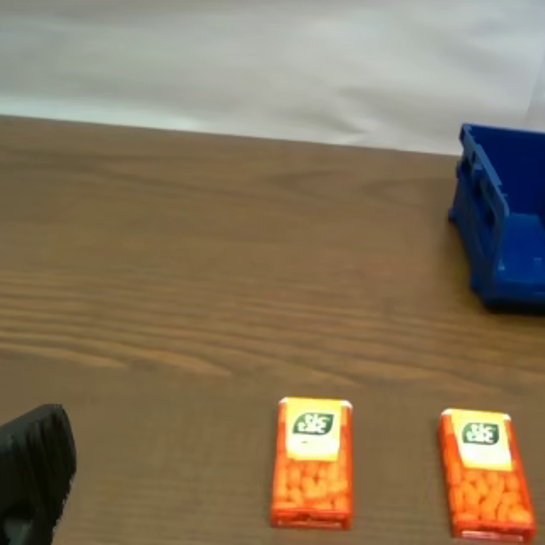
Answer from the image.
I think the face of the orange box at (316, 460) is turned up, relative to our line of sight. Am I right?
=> yes
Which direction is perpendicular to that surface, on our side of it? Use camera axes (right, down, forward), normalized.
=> [-0.02, -0.76, -0.65]
